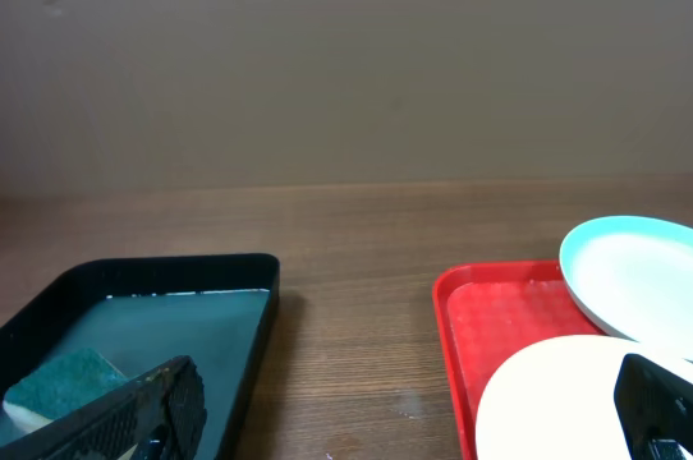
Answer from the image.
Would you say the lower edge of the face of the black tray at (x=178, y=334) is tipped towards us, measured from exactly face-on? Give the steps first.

Normal (right, down, forward): (-0.09, -0.86, -0.50)
Result: Yes.

